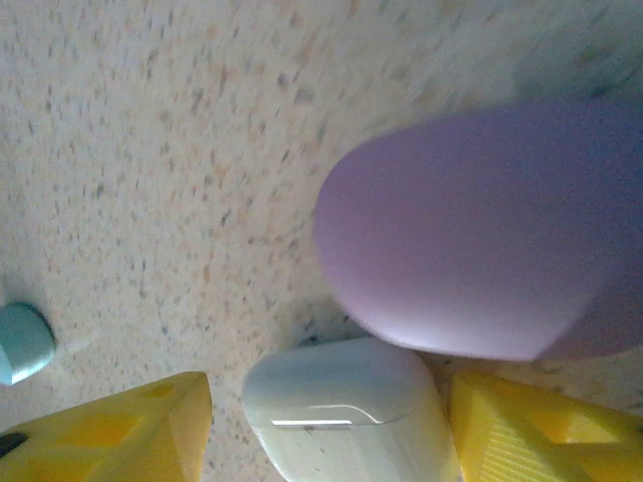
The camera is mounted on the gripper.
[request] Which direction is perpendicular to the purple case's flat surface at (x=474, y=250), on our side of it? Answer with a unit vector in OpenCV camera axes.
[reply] [-0.54, 0.28, -0.79]
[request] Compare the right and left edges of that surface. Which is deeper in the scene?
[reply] the left edge
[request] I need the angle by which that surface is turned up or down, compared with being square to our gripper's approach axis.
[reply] up by 6 degrees
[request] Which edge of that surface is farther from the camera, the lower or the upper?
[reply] the lower edge
